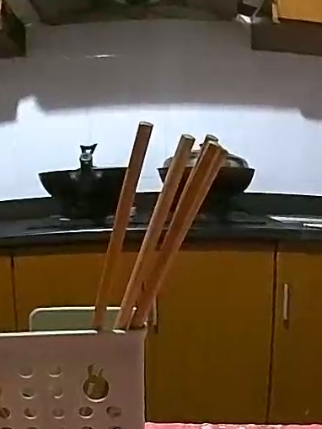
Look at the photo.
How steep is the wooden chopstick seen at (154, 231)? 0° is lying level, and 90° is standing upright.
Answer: 65°.
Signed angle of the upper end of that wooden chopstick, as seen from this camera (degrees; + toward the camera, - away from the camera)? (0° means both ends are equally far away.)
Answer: 20
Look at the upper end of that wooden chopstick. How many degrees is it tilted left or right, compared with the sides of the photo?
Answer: 21° right.
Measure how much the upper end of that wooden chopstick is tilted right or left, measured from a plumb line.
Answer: 20° right.
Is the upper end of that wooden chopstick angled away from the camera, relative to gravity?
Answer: No.
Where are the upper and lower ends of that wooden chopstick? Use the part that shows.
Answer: (191, 135) and (118, 329)
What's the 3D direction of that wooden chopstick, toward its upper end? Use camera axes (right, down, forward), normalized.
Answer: x=0.33, y=-0.90, z=-0.29
